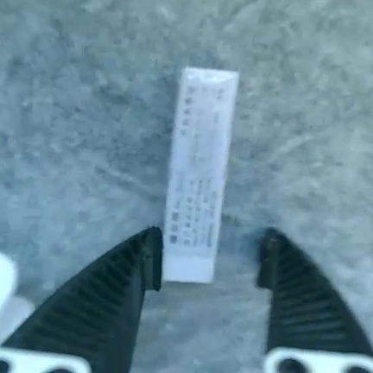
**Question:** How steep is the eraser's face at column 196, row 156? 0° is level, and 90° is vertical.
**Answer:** 4 degrees

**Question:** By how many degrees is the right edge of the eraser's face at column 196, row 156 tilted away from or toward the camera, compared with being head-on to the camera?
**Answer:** toward the camera by 4 degrees

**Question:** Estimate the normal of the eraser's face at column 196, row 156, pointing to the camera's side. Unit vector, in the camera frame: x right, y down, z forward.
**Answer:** [-0.09, 0.15, -0.98]

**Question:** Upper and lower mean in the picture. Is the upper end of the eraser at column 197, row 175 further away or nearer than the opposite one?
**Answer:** nearer

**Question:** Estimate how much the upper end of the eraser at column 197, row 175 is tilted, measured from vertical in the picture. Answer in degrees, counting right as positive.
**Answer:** 6

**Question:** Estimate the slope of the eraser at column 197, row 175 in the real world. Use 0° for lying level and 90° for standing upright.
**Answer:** 2 degrees

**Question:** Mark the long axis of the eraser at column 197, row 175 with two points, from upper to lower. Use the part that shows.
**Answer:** column 208, row 68 and column 185, row 283

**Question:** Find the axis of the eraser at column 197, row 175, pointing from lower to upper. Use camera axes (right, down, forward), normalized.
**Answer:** [0.10, -0.98, -0.16]

